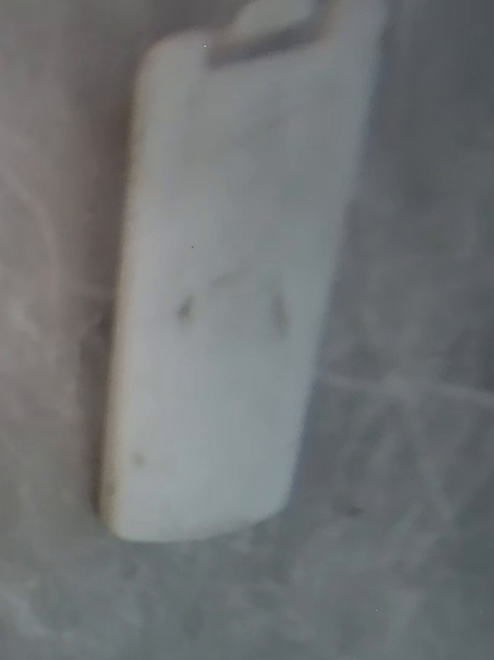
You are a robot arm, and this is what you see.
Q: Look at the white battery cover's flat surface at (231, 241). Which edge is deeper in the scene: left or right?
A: the right edge
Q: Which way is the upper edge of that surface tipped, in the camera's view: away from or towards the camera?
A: towards the camera
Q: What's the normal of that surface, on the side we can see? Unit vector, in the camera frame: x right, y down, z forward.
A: x=0.67, y=0.23, z=-0.71
